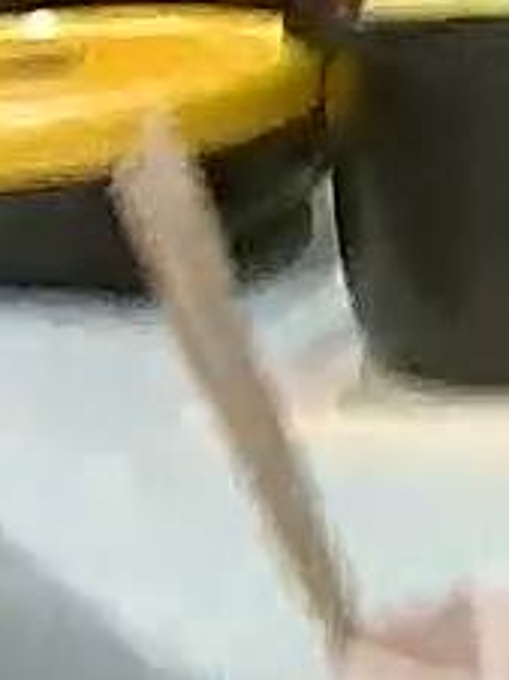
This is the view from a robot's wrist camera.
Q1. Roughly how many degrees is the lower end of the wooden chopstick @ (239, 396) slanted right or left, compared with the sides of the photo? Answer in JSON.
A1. {"direction": "right", "degrees": 23}

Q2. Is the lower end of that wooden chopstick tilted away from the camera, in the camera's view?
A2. Yes.

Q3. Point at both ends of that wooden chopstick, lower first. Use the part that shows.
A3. (357, 660) and (134, 127)

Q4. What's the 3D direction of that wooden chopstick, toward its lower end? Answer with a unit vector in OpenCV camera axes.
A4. (0.39, 0.91, 0.13)

